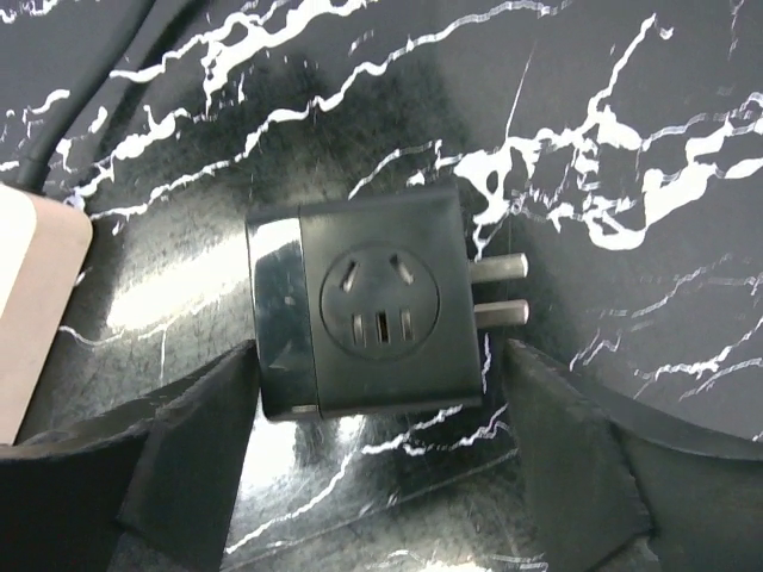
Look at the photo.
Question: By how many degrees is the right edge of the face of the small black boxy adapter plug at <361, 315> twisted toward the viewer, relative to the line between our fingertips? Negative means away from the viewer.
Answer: 4

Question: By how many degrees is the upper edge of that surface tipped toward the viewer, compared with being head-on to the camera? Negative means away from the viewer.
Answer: 0

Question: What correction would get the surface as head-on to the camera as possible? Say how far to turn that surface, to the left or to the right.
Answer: Turn it to the right by 7°.

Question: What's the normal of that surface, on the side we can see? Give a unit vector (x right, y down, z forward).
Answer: x=-0.08, y=-0.06, z=-0.99

